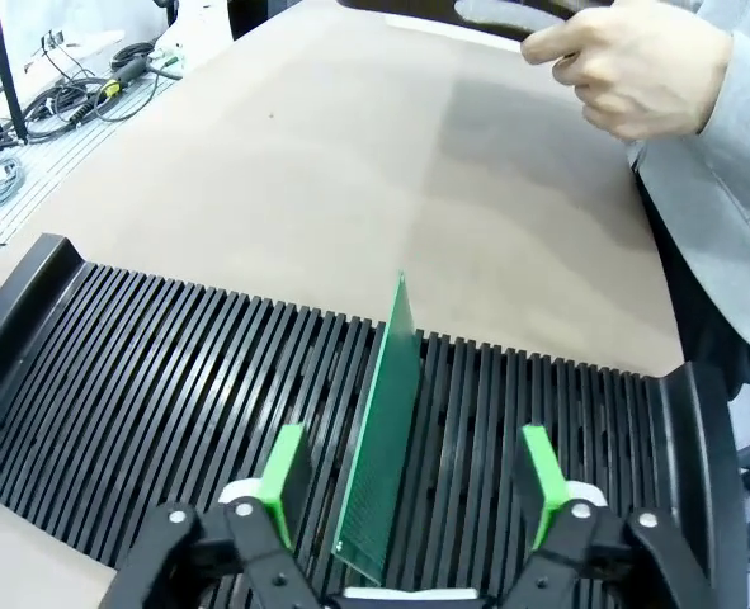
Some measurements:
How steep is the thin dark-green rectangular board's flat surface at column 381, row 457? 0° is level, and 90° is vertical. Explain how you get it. Normal (right, down, forward): (0.96, 0.04, -0.28)
Up: (0.04, -0.63, -0.77)
Result: 76°
